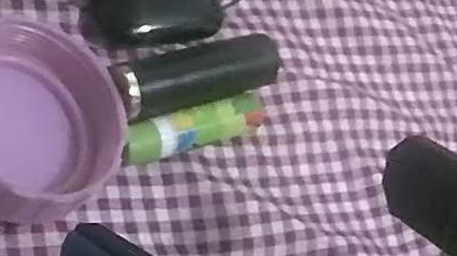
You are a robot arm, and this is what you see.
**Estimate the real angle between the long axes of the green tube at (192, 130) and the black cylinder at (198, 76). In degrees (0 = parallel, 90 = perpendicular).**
3 degrees

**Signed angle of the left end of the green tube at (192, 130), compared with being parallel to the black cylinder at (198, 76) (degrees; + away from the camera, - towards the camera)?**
3

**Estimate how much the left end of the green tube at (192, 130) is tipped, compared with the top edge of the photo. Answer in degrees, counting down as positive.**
16

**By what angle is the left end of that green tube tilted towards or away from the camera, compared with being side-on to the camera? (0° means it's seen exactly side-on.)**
Towards the camera by 35 degrees

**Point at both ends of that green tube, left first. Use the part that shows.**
(121, 149) and (263, 109)

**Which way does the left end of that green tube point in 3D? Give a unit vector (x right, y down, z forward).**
[-0.77, 0.21, -0.60]

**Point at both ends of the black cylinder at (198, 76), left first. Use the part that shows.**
(116, 97) and (280, 55)

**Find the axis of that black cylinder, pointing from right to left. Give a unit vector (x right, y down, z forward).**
[-0.74, 0.21, -0.64]

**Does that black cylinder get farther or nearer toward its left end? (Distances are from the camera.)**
Nearer

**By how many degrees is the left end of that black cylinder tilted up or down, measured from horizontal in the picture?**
Down by 14 degrees

